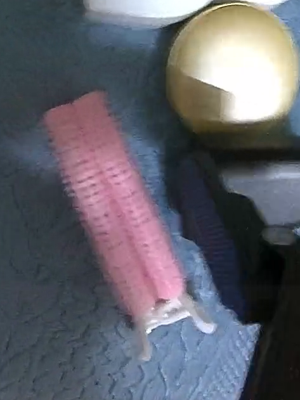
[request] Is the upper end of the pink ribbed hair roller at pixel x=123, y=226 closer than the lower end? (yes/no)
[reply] Yes.
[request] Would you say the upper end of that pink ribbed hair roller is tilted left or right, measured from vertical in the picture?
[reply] Left.
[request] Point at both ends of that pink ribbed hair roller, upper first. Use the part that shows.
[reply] x=70, y=100 and x=176, y=348
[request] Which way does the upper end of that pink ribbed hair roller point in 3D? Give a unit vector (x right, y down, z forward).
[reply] x=-0.37, y=-0.90, z=-0.24
